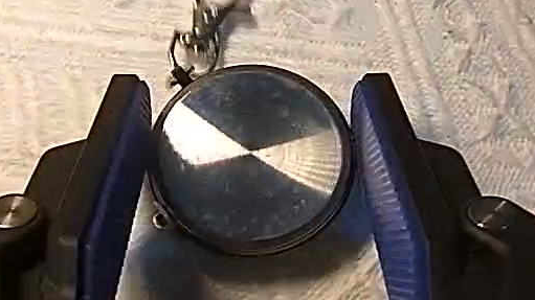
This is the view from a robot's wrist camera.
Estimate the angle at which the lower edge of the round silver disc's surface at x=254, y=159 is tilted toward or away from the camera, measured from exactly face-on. toward by 10°
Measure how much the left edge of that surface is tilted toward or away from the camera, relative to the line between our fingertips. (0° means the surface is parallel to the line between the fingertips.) away by 7°
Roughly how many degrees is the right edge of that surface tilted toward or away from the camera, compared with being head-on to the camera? toward by 6°
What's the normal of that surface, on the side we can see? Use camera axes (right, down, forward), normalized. x=-0.08, y=-0.18, z=-0.98
